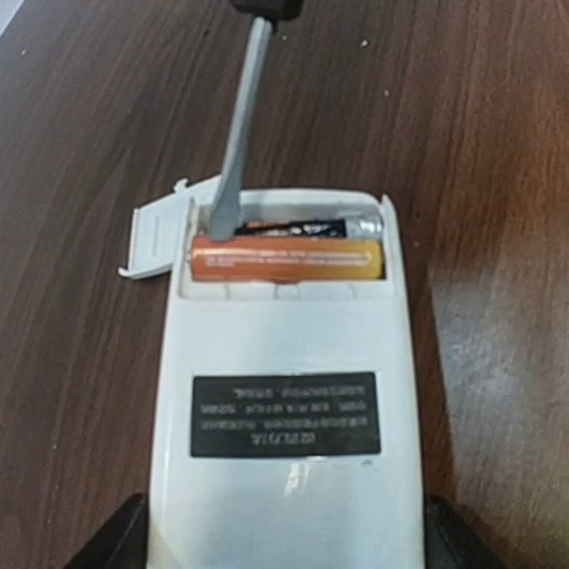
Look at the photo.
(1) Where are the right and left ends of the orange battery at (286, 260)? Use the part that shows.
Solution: (382, 258) and (190, 262)
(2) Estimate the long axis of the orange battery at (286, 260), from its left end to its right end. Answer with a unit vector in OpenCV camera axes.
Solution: x=1.00, y=-0.02, z=0.02
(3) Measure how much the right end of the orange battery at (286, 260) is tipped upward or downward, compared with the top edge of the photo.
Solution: 1° up
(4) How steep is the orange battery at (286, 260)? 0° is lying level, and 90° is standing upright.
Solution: 30°
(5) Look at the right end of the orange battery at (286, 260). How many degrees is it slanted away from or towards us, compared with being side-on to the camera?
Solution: 2° away
